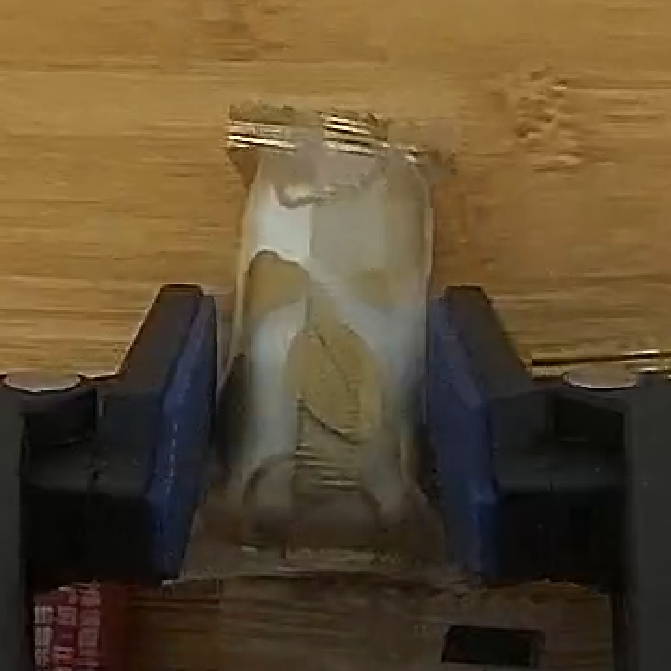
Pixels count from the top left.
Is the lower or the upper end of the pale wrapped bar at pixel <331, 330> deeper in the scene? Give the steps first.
Ends: upper <350, 112>; lower <312, 546>
Axis, lower to upper (right, down, forward): (0.07, -0.86, 0.51)
Result: Upper.

